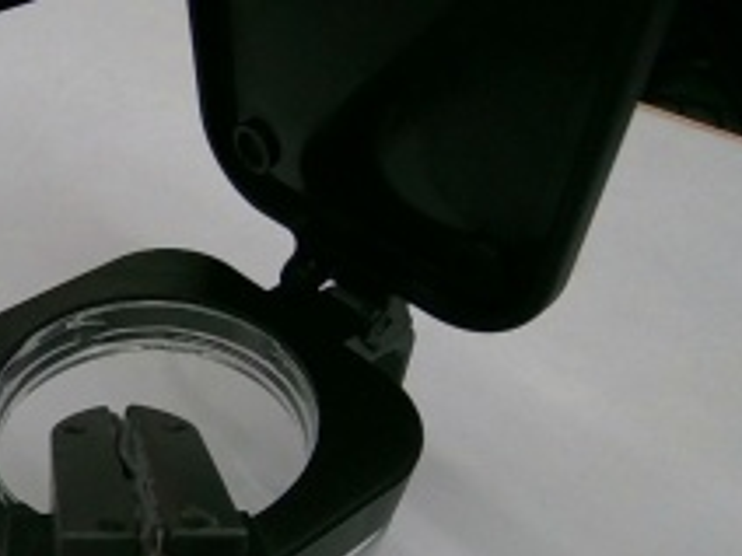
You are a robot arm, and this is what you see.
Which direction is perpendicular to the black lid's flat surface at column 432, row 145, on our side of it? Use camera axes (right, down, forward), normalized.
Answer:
[-0.61, 0.33, -0.72]
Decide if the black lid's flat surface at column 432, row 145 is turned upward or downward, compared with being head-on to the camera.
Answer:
downward
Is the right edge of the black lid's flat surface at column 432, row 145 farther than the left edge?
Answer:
no
